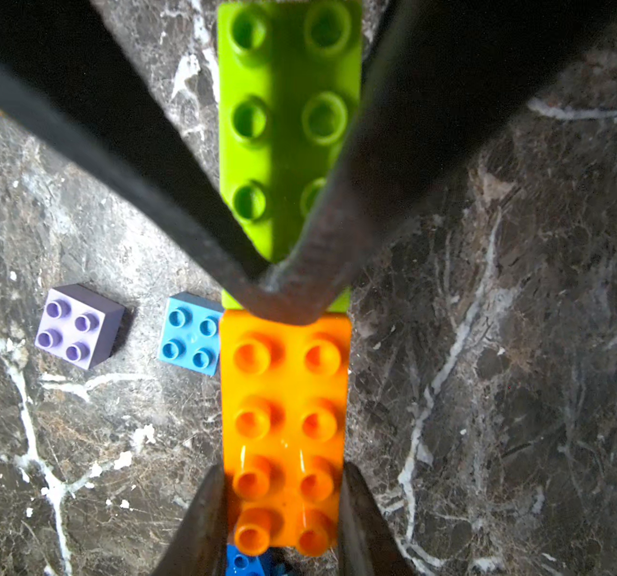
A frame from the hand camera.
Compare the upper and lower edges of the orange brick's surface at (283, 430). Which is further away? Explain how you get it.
Normal (right, down, forward): (0.10, 0.11, -0.99)
Result: the lower edge

